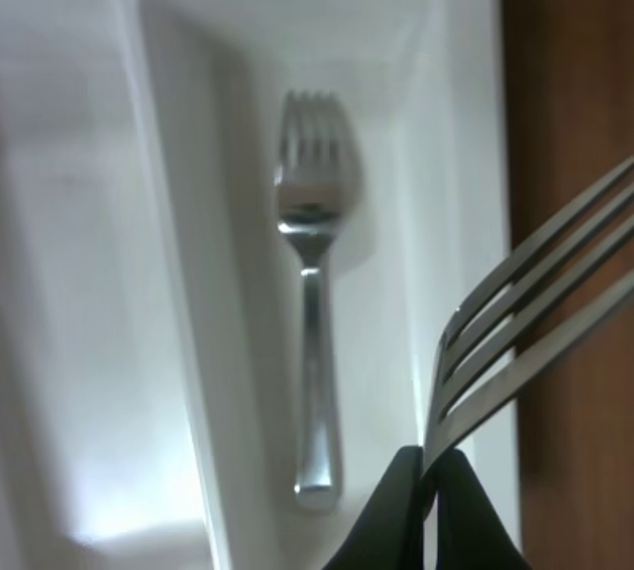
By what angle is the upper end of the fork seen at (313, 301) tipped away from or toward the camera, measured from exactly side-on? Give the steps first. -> Ends: upper (306, 93); lower (322, 512)
Axis, lower to upper (right, down, forward): x=-0.03, y=-0.98, z=-0.17
Result: 14° toward
